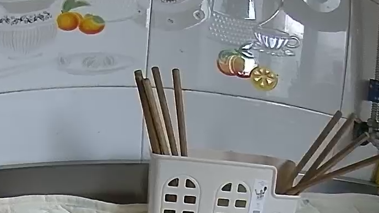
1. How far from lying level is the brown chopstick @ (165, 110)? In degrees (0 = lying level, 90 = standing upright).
63°
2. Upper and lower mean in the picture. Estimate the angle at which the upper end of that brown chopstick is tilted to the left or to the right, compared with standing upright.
To the left by 16°
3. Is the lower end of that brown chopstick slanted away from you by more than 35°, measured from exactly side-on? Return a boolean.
False
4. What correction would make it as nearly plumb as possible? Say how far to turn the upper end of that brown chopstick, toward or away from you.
Turn it away from me by 23°
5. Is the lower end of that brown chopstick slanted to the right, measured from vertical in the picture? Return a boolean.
True
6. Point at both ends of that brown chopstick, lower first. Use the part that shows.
(175, 155) and (154, 66)
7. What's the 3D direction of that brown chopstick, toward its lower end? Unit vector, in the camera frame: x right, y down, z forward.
(0.15, 0.90, 0.42)
